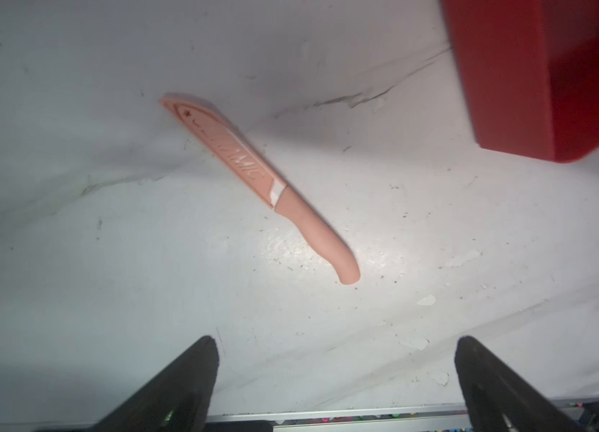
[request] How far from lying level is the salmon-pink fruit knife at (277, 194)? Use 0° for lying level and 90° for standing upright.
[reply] 0 degrees
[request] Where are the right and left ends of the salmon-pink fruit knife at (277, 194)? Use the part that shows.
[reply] (361, 276) and (171, 89)
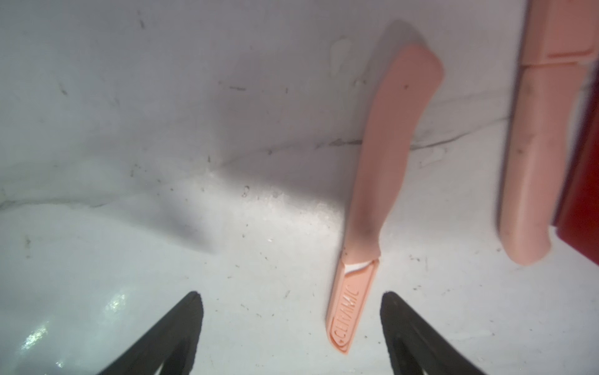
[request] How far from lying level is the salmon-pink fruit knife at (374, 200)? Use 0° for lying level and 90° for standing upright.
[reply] 0 degrees
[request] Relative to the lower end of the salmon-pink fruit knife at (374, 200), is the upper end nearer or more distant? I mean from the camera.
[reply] Nearer
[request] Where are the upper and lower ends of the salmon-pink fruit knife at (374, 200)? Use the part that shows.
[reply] (411, 44) and (337, 349)
